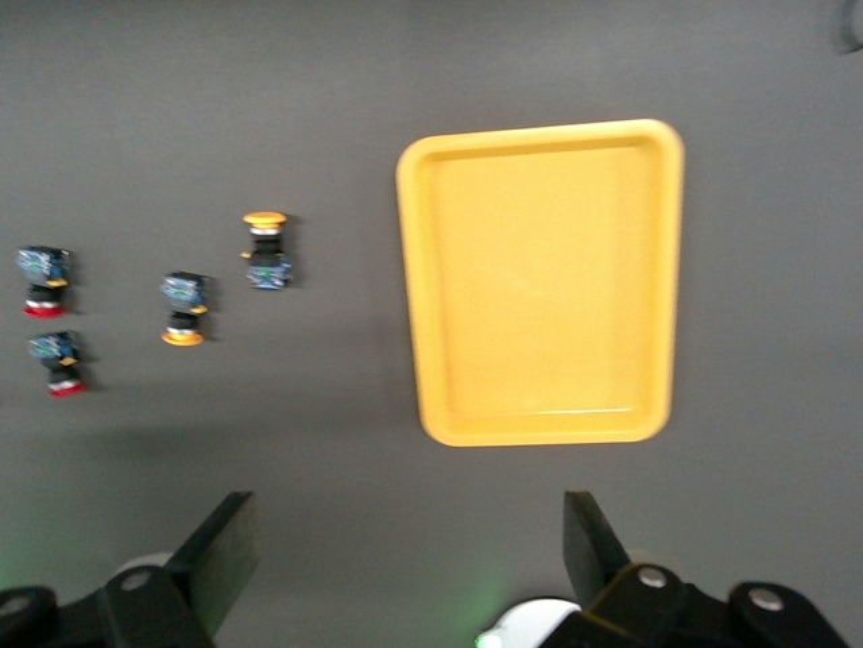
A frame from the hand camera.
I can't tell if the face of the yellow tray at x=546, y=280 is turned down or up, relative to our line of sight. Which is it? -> Down
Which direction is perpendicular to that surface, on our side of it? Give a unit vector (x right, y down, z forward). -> x=-0.09, y=0.31, z=-0.95
